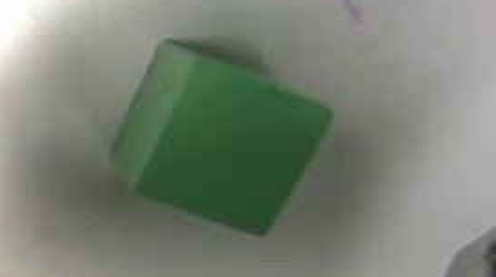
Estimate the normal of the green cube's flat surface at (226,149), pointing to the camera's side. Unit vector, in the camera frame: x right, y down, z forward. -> [0.31, 0.25, -0.92]
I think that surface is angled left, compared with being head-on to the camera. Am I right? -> no
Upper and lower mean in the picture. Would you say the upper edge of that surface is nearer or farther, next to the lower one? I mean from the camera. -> nearer
